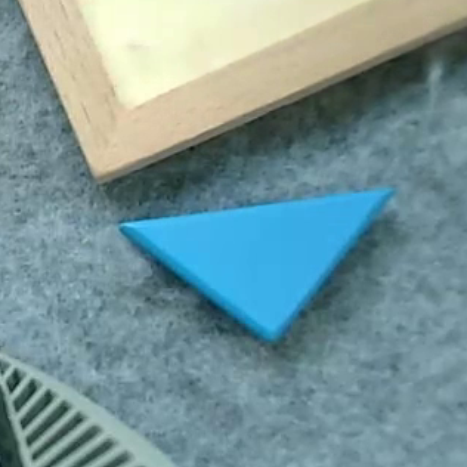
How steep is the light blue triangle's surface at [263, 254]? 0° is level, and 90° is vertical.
2 deg
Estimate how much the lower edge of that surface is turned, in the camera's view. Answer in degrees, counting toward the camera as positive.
5
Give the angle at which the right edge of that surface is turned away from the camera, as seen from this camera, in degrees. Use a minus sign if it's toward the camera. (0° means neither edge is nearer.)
7
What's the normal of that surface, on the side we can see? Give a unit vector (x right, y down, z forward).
(0.09, -0.12, -0.99)
